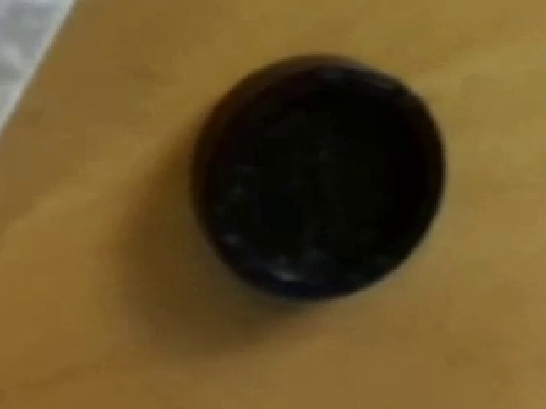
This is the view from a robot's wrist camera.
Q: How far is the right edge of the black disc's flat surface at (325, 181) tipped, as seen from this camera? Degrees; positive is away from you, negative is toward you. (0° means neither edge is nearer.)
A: 20
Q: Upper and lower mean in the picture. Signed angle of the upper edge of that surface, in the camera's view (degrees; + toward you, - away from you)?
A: 22
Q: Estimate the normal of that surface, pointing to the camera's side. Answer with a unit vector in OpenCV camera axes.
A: x=0.29, y=0.37, z=-0.89
